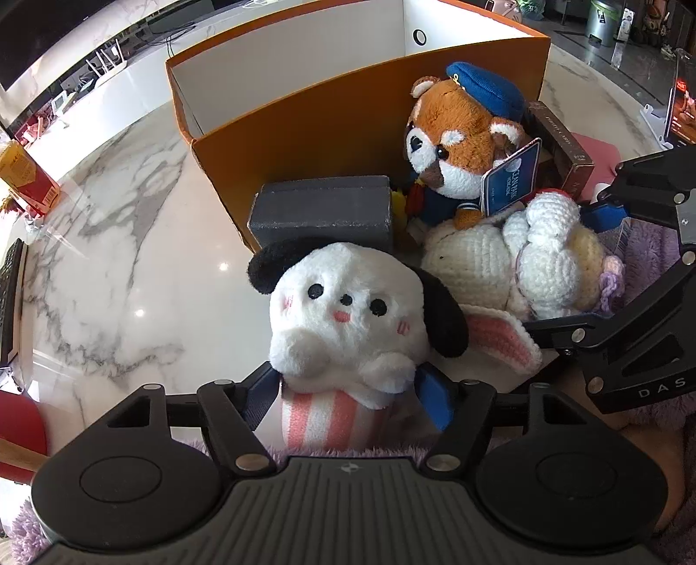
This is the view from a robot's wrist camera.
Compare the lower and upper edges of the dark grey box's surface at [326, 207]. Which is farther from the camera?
The upper edge
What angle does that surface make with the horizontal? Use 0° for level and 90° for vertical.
2 degrees
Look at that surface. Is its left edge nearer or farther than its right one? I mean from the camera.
Farther
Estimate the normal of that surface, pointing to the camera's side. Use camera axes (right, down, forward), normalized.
(-0.11, -0.42, -0.90)
